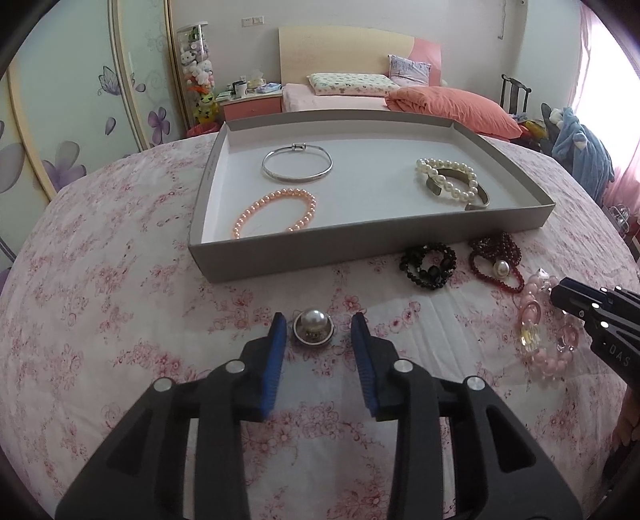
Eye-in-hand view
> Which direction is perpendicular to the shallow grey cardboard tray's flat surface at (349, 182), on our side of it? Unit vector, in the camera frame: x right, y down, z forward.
[0.01, -0.62, -0.78]
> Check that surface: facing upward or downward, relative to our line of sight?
upward
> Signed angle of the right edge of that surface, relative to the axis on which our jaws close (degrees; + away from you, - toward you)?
0
